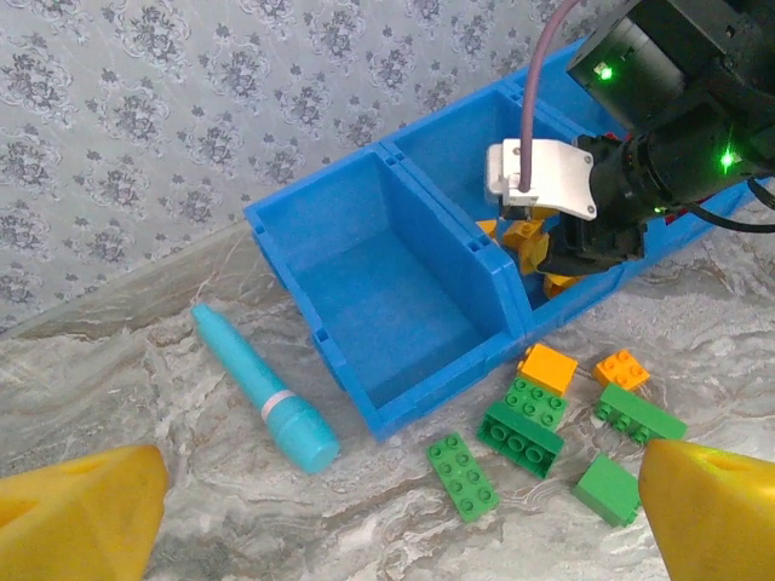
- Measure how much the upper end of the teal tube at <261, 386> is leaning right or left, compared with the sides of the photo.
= 39° left
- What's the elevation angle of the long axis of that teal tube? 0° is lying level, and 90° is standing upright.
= 5°
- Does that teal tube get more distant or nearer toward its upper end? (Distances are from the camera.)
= more distant
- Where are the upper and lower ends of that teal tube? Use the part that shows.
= <197, 305> and <326, 467>
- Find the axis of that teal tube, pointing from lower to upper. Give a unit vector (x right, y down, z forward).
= [-0.64, -0.50, 0.58]
